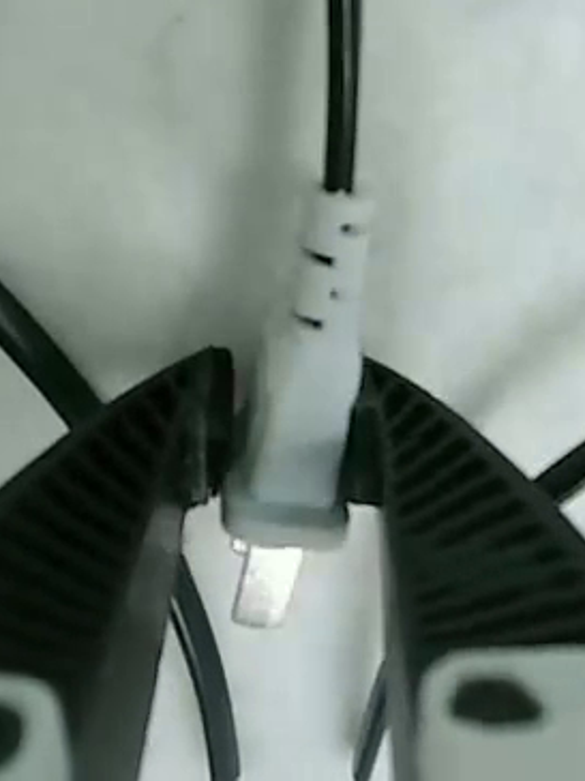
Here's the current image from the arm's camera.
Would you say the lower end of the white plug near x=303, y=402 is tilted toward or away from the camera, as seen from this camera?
away
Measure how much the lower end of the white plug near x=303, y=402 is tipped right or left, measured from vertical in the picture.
left by 11 deg
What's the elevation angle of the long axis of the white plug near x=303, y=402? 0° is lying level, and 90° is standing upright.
4 deg
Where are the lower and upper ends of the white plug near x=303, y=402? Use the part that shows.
x=259, y=626 and x=345, y=193
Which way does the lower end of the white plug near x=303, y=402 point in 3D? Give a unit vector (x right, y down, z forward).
x=-0.17, y=0.88, z=0.44
